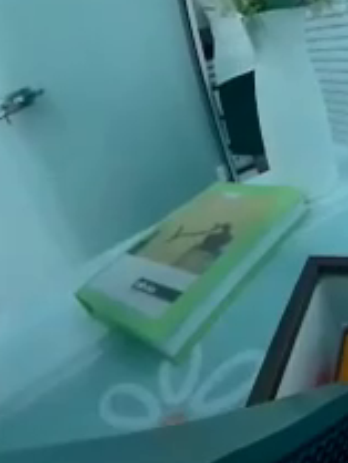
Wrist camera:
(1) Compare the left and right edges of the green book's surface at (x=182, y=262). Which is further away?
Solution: left
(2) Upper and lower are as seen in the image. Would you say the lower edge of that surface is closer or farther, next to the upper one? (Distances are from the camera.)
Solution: closer
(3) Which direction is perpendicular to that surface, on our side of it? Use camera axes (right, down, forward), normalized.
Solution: x=-0.40, y=-0.79, z=-0.47
